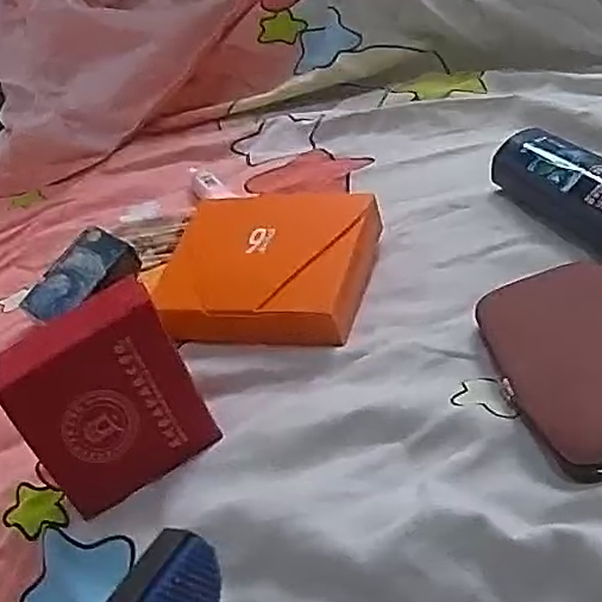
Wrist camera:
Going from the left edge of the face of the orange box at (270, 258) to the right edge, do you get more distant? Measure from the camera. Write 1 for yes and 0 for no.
0
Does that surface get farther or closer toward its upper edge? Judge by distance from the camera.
Farther
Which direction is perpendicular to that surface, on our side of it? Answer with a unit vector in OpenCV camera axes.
[-0.31, -0.65, -0.69]
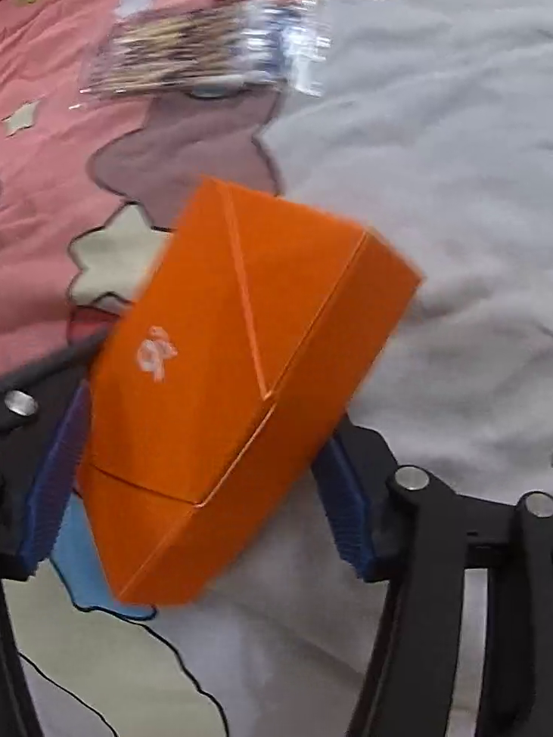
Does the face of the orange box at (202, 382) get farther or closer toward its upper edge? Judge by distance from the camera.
Farther
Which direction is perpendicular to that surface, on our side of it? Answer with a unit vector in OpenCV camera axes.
[-0.64, -0.19, -0.74]
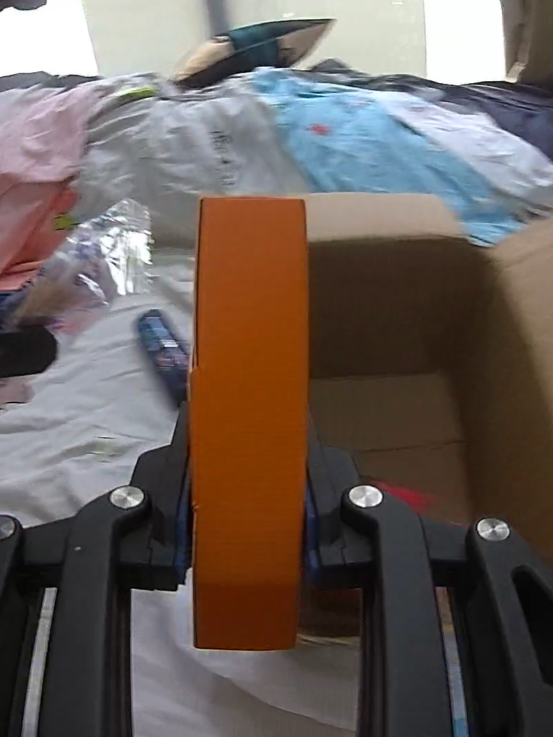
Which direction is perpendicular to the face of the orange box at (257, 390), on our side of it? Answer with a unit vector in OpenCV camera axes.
[0.04, -0.01, -1.00]
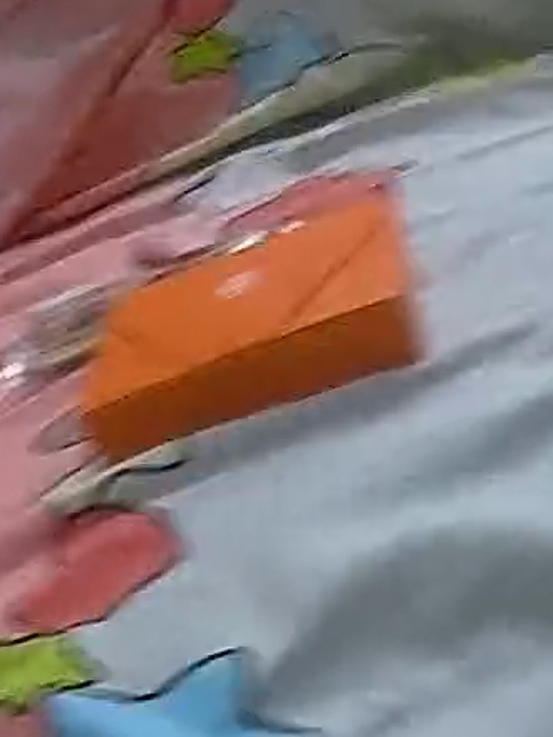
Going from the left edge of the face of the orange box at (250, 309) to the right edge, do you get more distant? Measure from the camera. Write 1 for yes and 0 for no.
0
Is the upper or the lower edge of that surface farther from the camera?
The upper edge
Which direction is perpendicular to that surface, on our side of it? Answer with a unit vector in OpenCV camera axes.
[-0.40, -0.77, -0.51]
